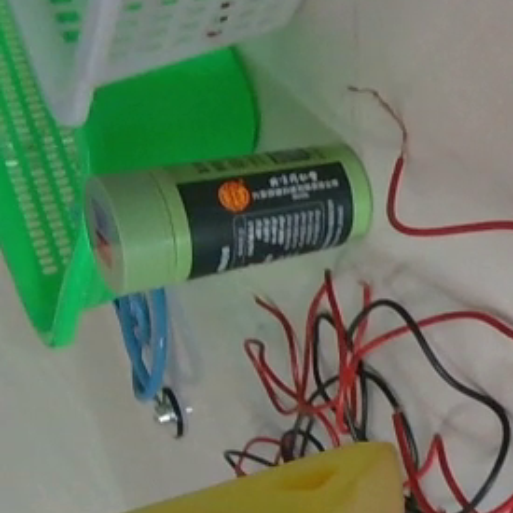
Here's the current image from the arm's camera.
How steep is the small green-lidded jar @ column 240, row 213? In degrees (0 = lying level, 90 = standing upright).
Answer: 88°
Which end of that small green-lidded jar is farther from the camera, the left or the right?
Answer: right
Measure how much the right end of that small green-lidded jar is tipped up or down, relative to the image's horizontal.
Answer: 12° up
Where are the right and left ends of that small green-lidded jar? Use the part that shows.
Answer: column 369, row 186 and column 92, row 244
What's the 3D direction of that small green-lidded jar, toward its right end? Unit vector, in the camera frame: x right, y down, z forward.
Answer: x=0.91, y=-0.24, z=0.35
